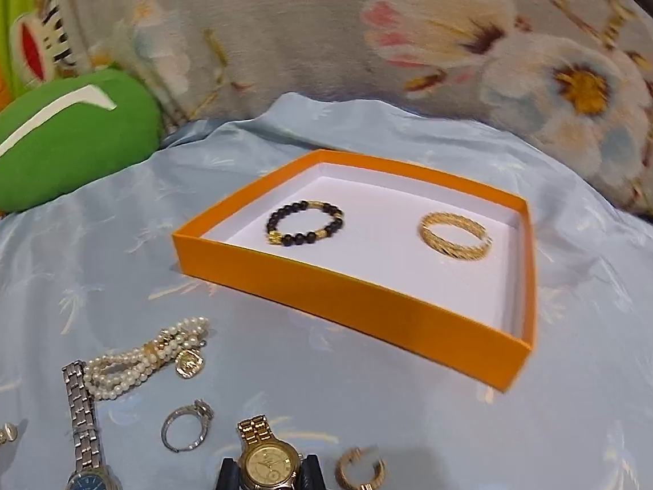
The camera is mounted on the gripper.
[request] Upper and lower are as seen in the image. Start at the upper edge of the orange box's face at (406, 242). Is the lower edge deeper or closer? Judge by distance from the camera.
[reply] closer
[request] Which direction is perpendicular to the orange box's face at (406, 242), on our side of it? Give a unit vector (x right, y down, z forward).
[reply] x=-0.02, y=-0.84, z=-0.55
